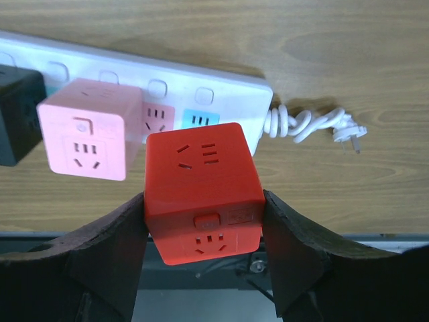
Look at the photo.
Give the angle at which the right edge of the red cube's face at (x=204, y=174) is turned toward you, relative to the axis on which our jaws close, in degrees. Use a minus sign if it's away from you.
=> 2
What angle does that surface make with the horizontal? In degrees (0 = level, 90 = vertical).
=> 76 deg.
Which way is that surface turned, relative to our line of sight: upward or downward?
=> Upward.
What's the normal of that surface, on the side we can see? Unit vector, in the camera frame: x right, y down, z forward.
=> x=-0.05, y=-0.67, z=-0.74
